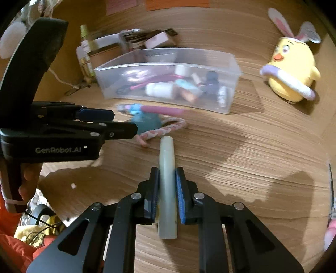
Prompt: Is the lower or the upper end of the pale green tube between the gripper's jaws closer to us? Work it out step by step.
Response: Ends: upper (167, 135); lower (167, 239)
Axis, lower to upper (right, down, forward): x=0.00, y=-0.76, z=0.64
Result: lower

